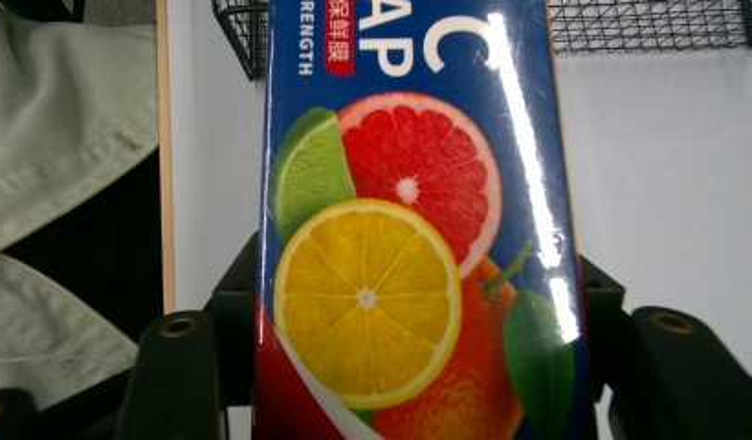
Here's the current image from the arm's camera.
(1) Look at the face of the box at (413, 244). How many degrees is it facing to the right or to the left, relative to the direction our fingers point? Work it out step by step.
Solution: Normal (right, down, forward): x=0.00, y=-0.20, z=-0.98
Fingers: x=-0.04, y=-0.31, z=0.95
Result: left by 2°
